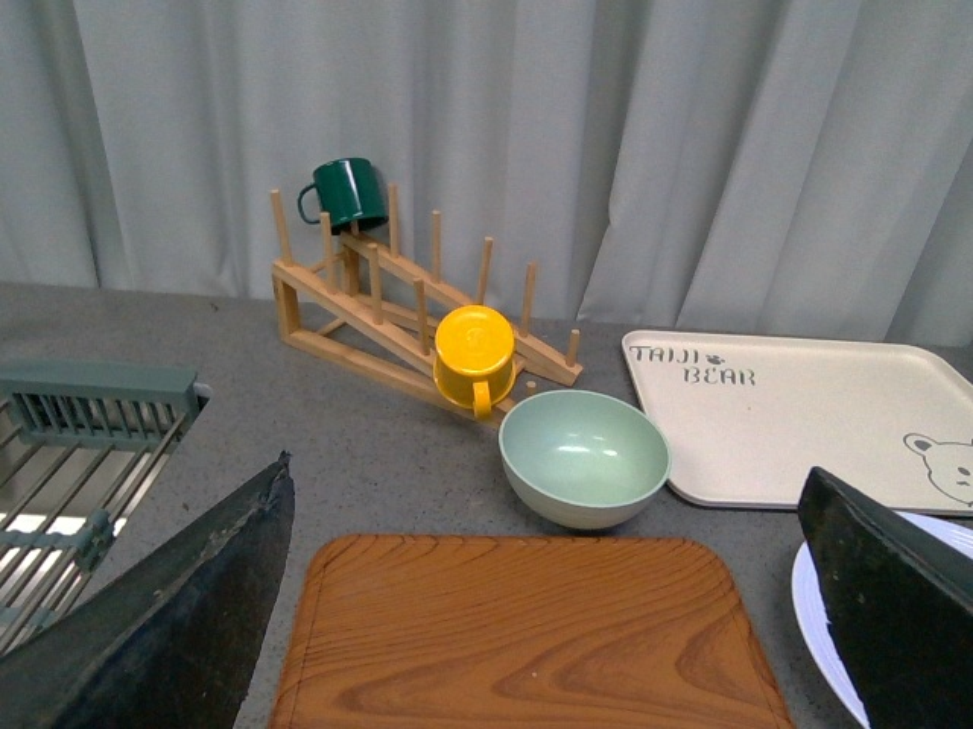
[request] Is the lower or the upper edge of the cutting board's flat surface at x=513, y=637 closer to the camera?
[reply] lower
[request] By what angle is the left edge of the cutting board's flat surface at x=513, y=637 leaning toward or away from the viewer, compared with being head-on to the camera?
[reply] 7 degrees toward
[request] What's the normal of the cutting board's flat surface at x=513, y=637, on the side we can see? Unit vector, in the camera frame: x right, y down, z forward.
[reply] x=0.07, y=-0.83, z=-0.55
